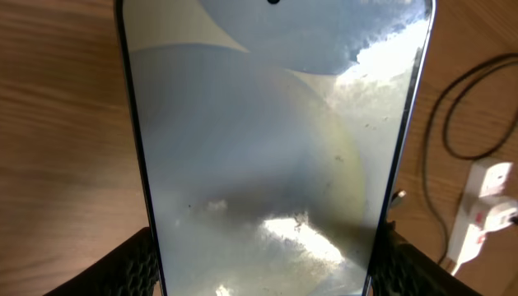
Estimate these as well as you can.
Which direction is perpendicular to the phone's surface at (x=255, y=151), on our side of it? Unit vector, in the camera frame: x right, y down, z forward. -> x=0.03, y=0.29, z=-0.96
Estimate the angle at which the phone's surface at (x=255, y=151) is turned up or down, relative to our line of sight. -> 18 degrees down
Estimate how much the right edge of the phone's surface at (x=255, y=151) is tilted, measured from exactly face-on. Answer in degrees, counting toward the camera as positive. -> -1
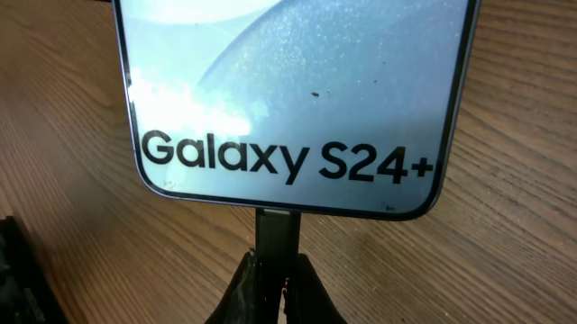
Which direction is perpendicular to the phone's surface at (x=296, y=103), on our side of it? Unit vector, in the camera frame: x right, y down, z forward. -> x=-0.13, y=0.30, z=-0.95
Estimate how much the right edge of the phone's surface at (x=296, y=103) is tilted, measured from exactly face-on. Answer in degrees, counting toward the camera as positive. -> 6
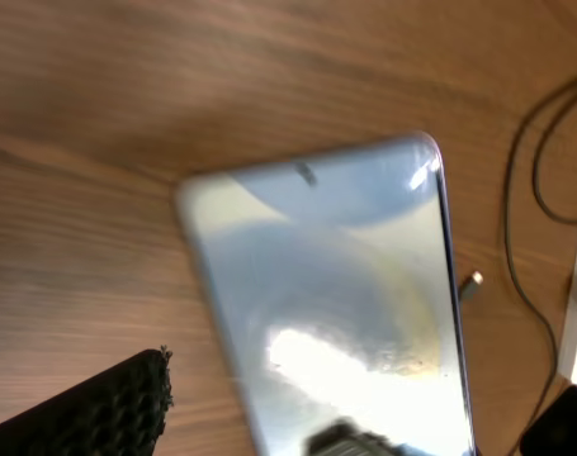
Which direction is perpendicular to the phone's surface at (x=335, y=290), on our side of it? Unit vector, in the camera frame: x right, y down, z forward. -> x=0.28, y=0.33, z=-0.90
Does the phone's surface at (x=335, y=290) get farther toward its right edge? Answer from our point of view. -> yes
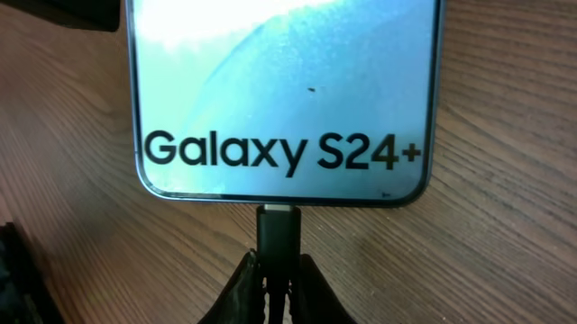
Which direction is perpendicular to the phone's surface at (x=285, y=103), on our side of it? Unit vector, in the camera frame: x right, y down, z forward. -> x=-0.08, y=0.17, z=-0.98
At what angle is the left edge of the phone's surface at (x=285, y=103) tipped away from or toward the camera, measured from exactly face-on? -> 5 degrees away from the camera
